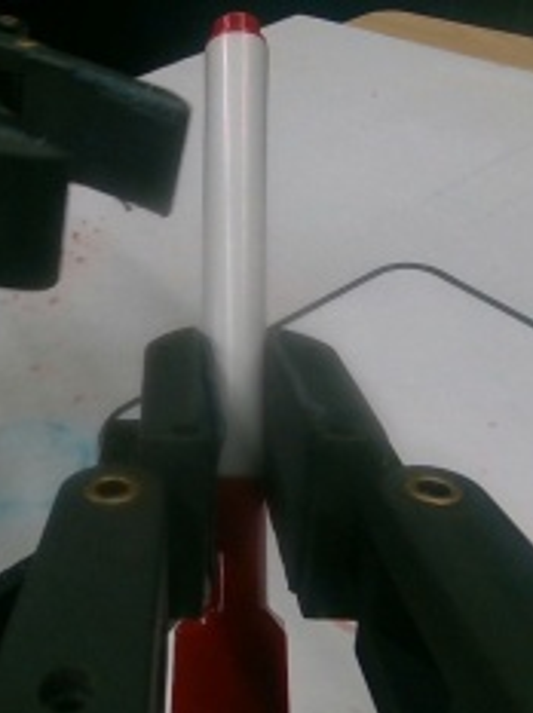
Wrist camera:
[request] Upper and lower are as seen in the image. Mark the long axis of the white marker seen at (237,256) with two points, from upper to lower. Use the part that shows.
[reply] (236,13) and (239,475)
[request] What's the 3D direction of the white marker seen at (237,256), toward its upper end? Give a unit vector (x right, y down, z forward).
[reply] (-0.01, -0.98, 0.22)
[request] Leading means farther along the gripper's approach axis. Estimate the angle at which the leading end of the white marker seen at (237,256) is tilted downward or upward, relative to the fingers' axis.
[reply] 60 degrees upward
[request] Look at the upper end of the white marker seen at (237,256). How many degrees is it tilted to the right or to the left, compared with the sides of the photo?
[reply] 0 degrees
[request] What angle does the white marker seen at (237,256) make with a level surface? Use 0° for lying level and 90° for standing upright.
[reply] 36 degrees
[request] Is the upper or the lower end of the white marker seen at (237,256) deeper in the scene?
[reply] The upper end
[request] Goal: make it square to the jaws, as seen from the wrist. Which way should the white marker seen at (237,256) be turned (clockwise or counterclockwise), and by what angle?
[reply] Turn it 1 degree counterclockwise
